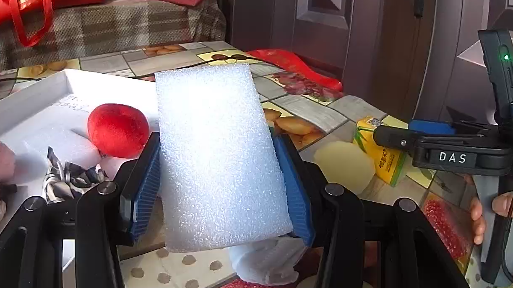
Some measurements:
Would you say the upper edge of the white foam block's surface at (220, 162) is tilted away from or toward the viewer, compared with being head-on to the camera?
Away.

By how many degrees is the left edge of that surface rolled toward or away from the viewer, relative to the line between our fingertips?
0°.

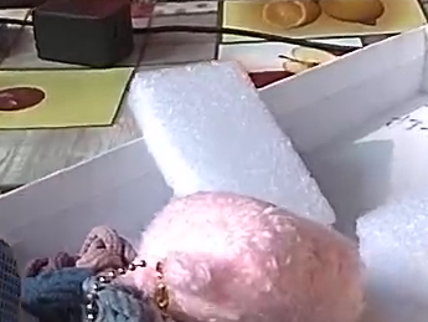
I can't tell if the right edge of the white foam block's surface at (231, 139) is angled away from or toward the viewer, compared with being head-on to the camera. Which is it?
Away.

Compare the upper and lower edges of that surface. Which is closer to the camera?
Lower.

